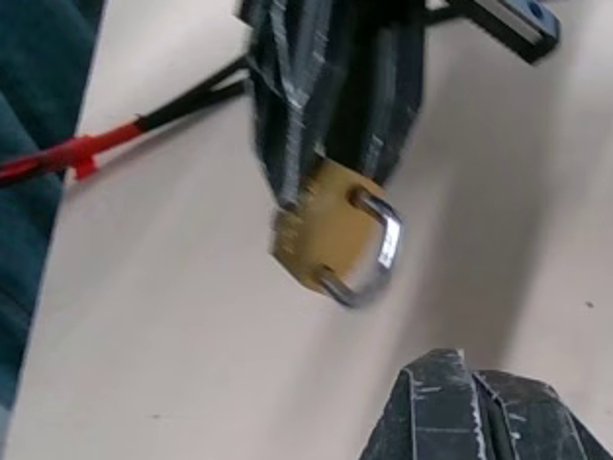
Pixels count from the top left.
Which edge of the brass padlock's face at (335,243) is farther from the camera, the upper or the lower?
upper
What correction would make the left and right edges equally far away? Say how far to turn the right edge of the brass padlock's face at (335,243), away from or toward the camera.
turn it toward the camera by 4°
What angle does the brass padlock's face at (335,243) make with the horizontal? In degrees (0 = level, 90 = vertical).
44°
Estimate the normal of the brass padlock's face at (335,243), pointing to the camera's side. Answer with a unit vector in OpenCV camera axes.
[0.02, -0.26, -0.96]
